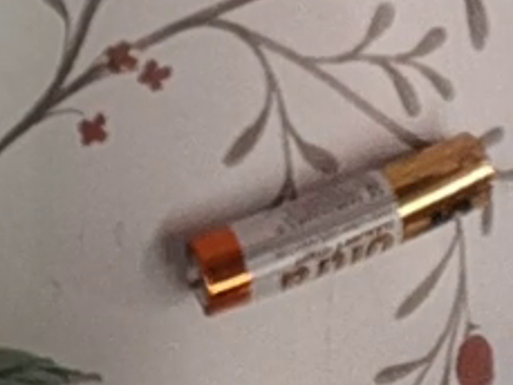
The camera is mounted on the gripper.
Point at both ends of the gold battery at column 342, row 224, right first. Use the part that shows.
column 490, row 157 and column 191, row 281

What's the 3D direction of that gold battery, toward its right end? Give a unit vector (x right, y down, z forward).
x=0.91, y=-0.31, z=0.27

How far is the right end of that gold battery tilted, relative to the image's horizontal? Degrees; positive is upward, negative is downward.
23

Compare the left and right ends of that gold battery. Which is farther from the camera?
Right

